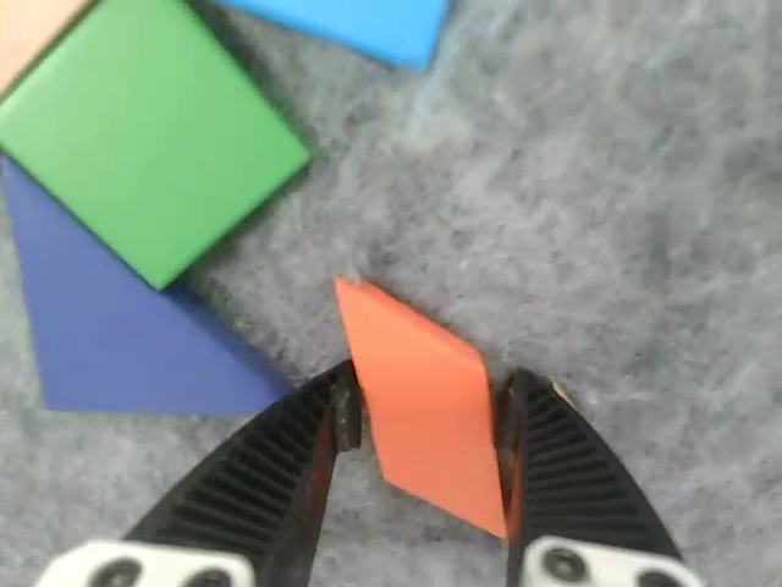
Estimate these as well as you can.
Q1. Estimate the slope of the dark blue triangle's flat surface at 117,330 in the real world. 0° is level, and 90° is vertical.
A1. 2 degrees.

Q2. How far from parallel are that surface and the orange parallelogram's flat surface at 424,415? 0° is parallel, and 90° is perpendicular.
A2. 8 degrees.

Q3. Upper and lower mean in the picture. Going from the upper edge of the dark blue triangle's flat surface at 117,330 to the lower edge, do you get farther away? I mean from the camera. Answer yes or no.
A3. Yes.

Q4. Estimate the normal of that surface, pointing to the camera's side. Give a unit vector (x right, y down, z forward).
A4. [0.08, 0.42, -0.90]

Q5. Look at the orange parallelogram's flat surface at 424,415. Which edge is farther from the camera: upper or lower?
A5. Lower.

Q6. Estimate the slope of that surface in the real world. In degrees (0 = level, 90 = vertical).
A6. 7 degrees.

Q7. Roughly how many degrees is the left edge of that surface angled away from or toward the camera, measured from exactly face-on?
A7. 0 degrees.

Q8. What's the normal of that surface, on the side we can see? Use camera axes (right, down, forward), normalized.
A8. [-0.05, 0.46, -0.89]

